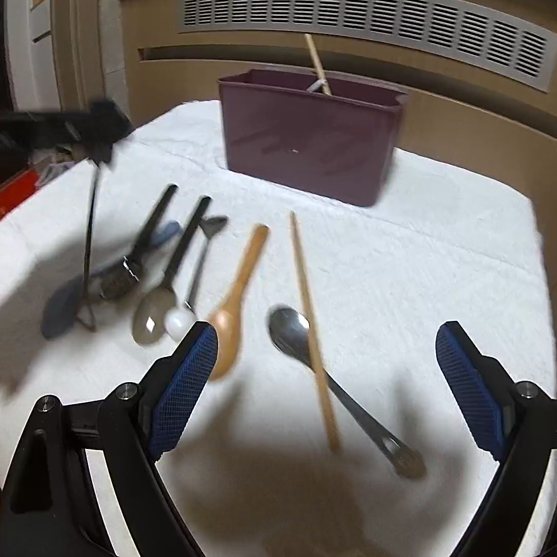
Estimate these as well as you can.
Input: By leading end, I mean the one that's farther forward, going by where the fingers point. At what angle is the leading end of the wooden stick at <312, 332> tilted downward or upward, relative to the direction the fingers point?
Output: Up by 26 deg.
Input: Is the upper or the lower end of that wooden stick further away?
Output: Upper.
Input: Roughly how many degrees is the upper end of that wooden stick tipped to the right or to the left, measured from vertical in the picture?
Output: Left by 10 deg.
